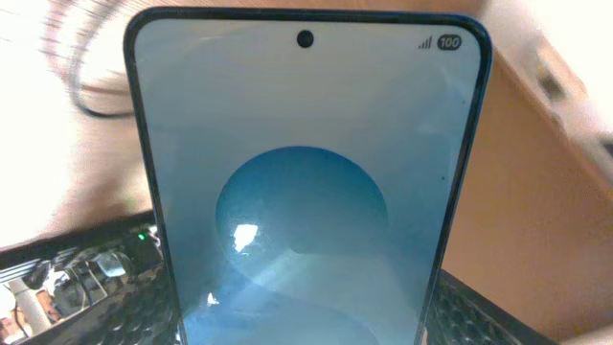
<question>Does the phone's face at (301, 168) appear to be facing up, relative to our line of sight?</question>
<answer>no</answer>
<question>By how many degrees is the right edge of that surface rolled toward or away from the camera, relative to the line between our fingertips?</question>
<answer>0 deg</answer>
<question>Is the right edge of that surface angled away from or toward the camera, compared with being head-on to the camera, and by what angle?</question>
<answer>toward by 1 deg</answer>
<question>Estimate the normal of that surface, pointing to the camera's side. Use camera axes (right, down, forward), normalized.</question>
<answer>[-0.01, 0.38, -0.93]</answer>
